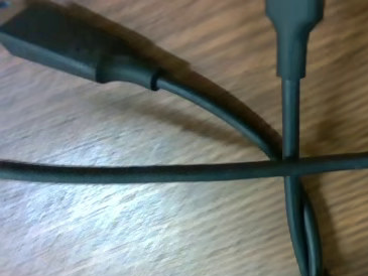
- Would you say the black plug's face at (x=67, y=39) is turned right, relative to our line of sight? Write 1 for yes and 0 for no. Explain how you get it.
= Normal (right, down, forward): [-0.21, -0.46, -0.87]
Result: 0
